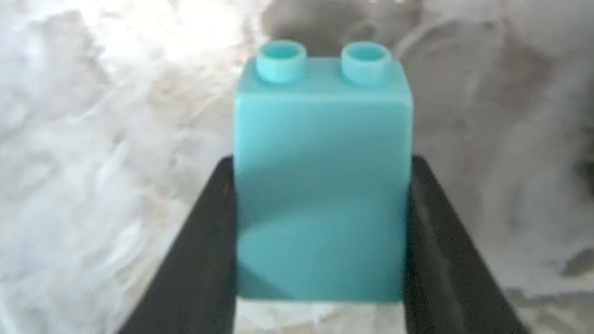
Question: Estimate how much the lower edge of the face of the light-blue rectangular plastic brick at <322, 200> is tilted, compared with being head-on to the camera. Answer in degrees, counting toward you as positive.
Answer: -35

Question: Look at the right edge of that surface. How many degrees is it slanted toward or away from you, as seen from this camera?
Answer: toward me by 2 degrees

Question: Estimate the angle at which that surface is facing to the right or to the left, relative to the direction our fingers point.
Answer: to the left by 1 degree

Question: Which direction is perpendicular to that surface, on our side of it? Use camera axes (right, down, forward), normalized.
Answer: [-0.07, 0.53, -0.84]

